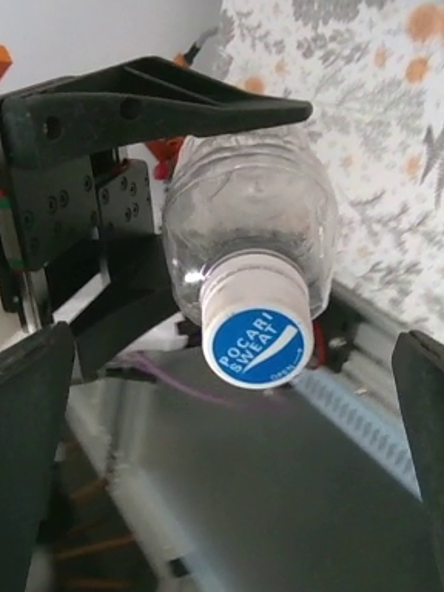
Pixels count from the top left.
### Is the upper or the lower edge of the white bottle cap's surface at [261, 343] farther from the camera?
the lower edge

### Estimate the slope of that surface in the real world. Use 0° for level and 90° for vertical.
58°

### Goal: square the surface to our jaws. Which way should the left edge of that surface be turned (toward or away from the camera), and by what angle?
0°

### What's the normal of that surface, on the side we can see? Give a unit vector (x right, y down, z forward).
(-0.03, 0.50, -0.86)

